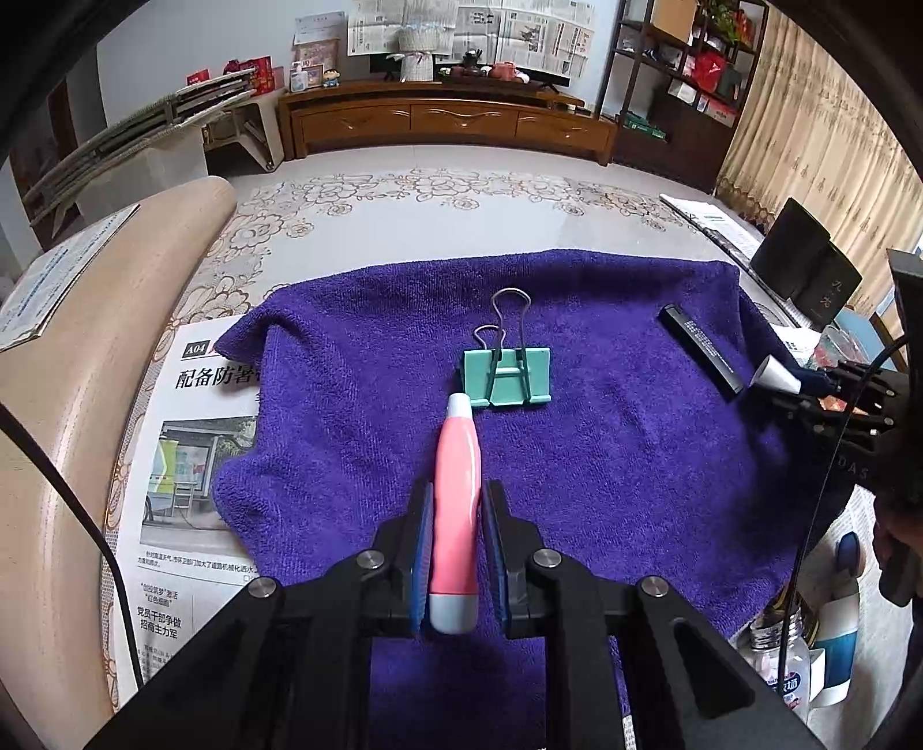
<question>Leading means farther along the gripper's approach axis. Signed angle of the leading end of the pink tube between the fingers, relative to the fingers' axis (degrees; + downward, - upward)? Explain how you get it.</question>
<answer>Ends: upper column 460, row 393; lower column 449, row 634
Axis, lower to upper (right, down, forward): x=0.03, y=-0.83, z=0.56
Fingers: x=-0.03, y=-0.19, z=0.98
Result: -45</answer>
